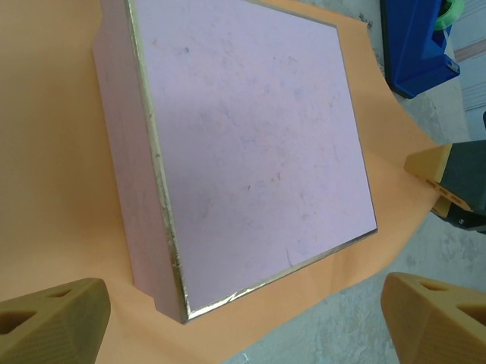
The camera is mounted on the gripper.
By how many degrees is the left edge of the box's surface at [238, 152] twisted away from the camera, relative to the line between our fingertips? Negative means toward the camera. -35
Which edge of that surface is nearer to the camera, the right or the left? left
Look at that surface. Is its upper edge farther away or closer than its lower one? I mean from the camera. farther away
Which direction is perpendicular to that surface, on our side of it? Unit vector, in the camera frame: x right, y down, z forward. (0.58, -0.14, -0.80)
